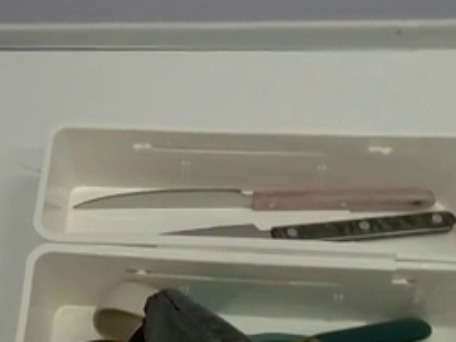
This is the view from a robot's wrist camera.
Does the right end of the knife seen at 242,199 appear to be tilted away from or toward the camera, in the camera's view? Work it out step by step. Ends: right 434,198; left 74,199
Axis, left to right (right, down, forward): x=0.99, y=0.00, z=0.12
Result: away
